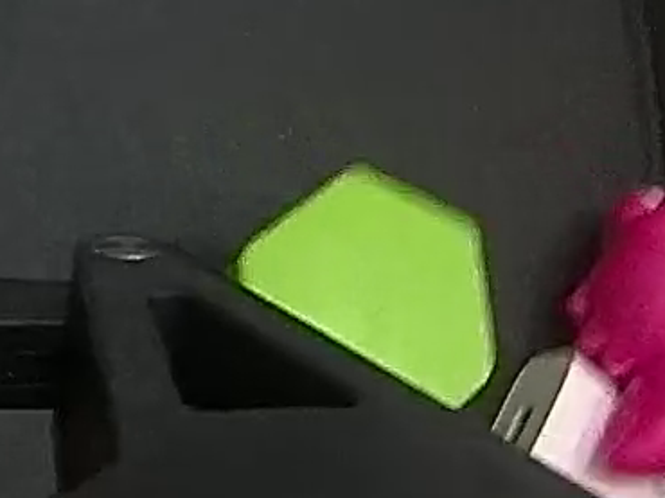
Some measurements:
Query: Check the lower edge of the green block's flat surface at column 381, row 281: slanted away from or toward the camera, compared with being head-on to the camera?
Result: toward the camera
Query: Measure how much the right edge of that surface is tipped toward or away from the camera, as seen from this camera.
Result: away from the camera by 23°
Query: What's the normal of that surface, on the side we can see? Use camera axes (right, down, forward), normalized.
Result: x=0.34, y=-0.34, z=-0.87
